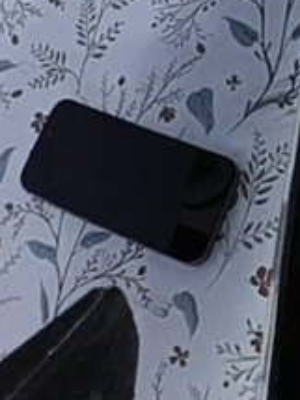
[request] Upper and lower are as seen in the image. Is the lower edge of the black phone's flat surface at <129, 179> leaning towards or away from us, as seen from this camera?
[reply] Towards.
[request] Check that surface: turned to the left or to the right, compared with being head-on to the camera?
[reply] Left.
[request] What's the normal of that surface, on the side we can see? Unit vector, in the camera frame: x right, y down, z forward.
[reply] x=-0.38, y=-0.27, z=-0.88
